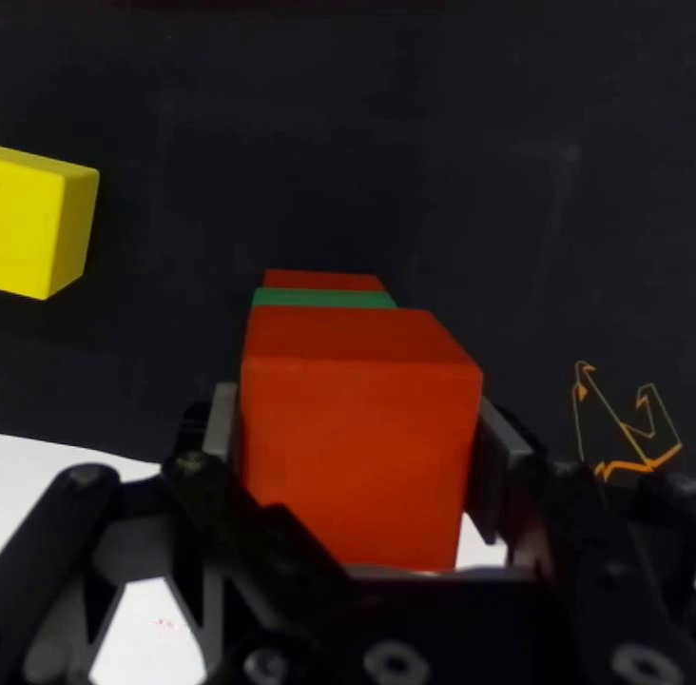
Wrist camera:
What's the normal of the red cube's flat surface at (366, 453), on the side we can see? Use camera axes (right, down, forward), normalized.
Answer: [0.08, 0.26, -0.96]
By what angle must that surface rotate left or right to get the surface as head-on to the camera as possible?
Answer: Turn it 6 degrees left
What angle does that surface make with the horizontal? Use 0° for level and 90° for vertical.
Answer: 2 degrees
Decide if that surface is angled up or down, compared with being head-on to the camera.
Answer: Down
